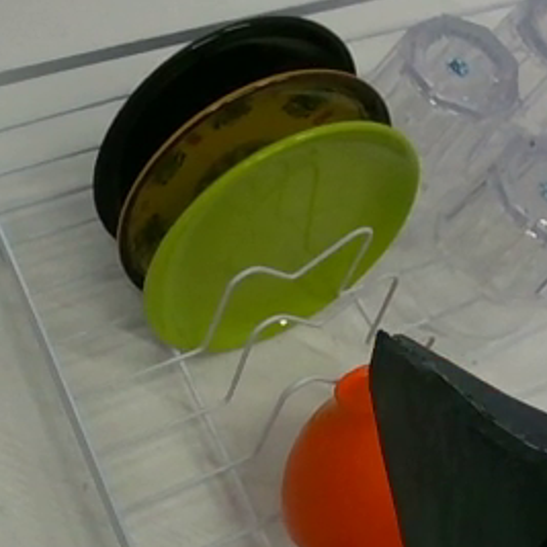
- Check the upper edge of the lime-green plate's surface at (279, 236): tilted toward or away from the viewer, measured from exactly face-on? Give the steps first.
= Normal (right, down, forward): (0.53, 0.68, -0.50)
Result: toward the viewer
